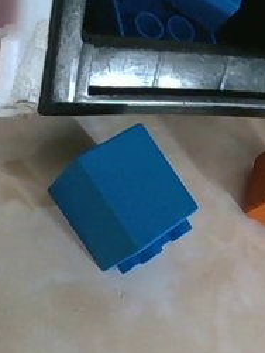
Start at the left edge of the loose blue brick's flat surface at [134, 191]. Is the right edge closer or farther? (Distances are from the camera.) Farther.
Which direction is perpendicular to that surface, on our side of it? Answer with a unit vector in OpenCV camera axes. (0.41, -0.37, -0.83)
